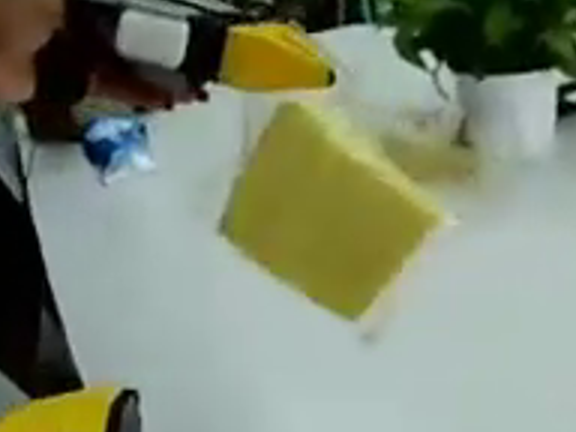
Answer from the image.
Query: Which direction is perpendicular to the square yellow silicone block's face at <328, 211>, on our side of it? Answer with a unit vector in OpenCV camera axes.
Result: [-0.35, 0.20, -0.91]
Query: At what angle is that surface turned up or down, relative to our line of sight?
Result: Down by 12°
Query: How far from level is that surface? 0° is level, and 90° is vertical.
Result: 74°
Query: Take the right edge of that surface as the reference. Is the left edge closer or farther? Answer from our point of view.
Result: Farther
